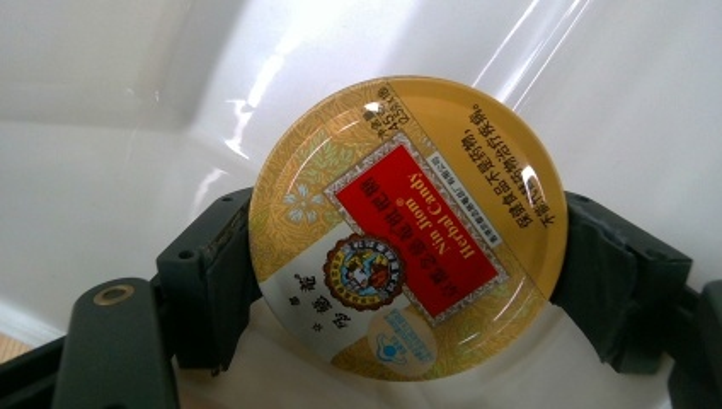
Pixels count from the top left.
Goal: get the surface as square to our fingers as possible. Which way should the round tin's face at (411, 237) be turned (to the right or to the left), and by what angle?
Turn it 2° right
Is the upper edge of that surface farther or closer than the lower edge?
Closer
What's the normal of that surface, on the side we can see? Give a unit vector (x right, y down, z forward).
(-0.03, 0.22, -0.98)
